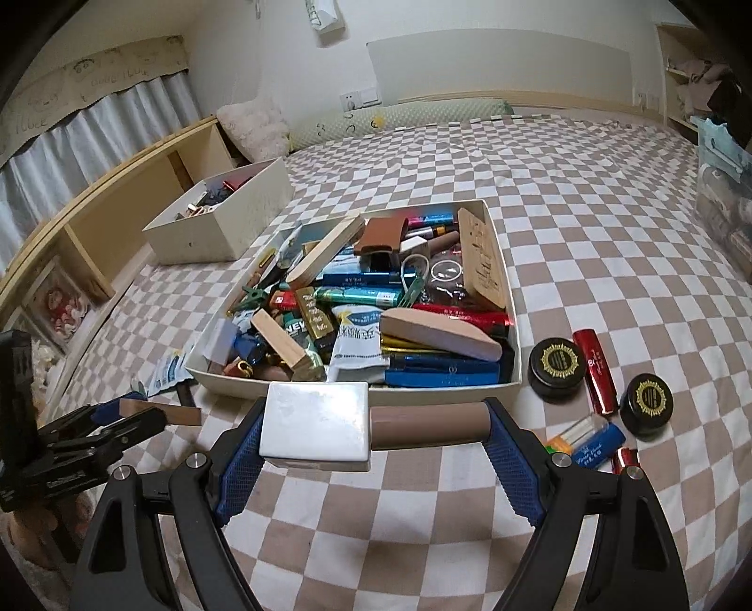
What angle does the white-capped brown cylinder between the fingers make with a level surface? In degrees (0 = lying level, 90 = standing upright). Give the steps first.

Ends: right [490, 421]; left [370, 429]
Axis, left to right (right, down, forward): [1.00, 0.01, 0.06]
Up: [-0.24, -0.70, -0.67]
Result: 17 degrees

